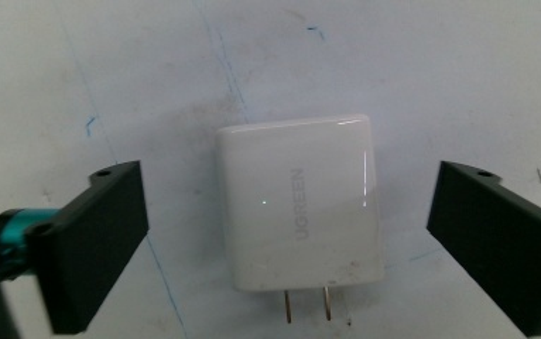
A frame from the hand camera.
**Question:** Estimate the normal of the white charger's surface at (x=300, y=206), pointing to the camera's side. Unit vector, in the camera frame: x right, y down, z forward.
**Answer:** (-0.01, 0.06, -1.00)

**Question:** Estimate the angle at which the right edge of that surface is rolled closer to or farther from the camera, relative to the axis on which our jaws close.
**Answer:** 2 degrees closer to the camera.

